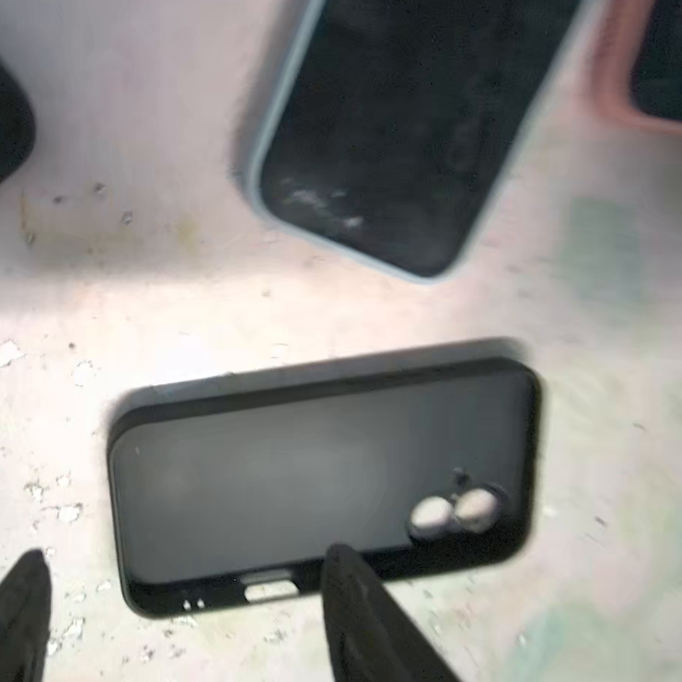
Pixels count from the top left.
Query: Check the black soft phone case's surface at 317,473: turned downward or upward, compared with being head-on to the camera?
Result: down
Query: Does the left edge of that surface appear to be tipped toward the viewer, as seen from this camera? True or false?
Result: true
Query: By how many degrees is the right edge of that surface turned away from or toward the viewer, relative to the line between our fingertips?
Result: 7° away
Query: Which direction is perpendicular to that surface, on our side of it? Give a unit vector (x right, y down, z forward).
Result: (0.42, 0.36, -0.83)
